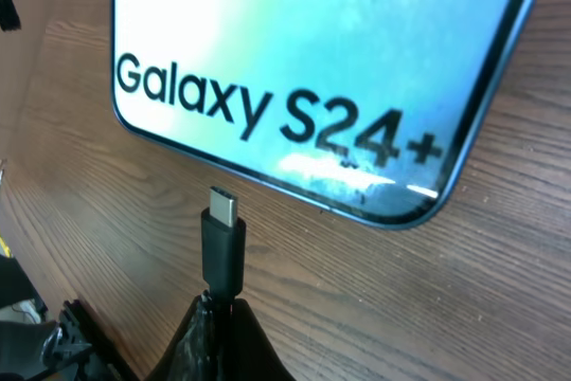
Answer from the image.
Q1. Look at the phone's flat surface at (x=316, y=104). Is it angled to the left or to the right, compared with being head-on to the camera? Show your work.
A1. Normal (right, down, forward): (-0.41, 0.21, -0.89)
Result: to the left

